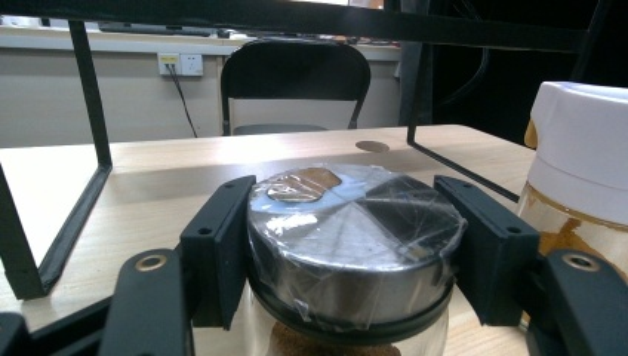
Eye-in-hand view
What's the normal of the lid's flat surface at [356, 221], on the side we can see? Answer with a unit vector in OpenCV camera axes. [0.03, -0.91, -0.42]
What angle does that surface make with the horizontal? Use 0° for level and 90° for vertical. 2°
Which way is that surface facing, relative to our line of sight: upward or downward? upward
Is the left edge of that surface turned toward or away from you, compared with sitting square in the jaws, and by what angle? toward me by 2°
